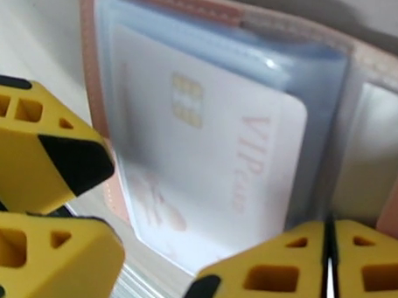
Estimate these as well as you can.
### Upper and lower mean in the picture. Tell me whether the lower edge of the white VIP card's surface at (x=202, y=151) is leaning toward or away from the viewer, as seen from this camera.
Away from the viewer

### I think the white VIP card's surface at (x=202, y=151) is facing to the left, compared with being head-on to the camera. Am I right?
Yep

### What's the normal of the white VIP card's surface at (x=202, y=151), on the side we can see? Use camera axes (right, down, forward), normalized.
x=-0.62, y=0.49, z=-0.62

